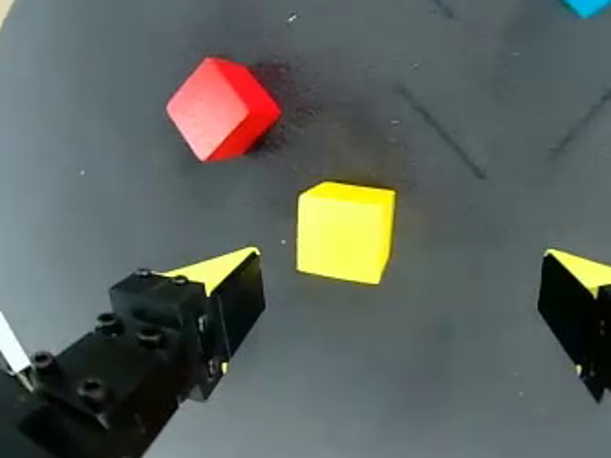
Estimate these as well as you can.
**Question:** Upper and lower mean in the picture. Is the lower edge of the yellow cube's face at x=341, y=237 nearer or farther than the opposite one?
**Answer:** Farther.

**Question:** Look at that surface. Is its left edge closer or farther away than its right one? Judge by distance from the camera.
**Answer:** Farther away.

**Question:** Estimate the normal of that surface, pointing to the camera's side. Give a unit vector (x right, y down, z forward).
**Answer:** x=-0.32, y=0.27, z=-0.91

